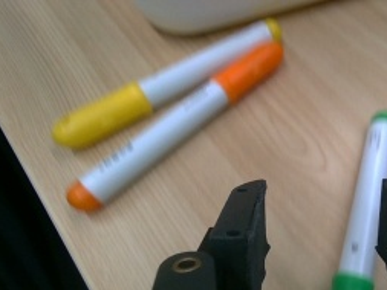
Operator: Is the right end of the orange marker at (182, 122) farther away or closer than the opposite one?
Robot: farther away
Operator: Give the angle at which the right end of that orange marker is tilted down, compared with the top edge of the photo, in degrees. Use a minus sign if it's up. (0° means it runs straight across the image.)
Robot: -38
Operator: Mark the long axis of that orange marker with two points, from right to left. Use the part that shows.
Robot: (281, 46) and (74, 206)
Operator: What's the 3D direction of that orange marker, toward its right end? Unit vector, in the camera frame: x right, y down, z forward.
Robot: [0.74, -0.64, 0.20]
